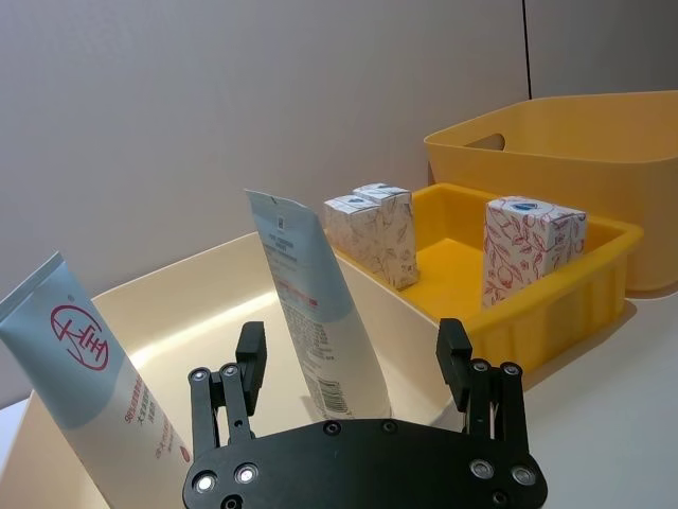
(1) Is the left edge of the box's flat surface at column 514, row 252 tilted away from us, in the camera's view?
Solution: yes
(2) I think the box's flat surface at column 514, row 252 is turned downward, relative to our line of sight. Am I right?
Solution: yes
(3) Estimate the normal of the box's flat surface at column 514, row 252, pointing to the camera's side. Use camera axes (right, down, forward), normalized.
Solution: (-0.90, 0.29, -0.33)
